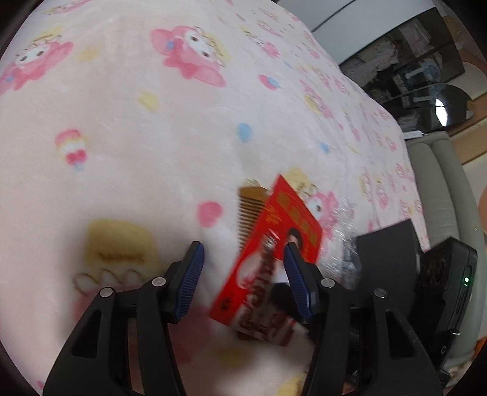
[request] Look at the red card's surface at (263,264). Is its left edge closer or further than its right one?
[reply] Closer.
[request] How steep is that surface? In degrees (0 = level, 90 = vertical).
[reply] 3 degrees.
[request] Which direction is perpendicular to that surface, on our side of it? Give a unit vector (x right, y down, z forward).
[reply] (0.61, -0.27, -0.75)
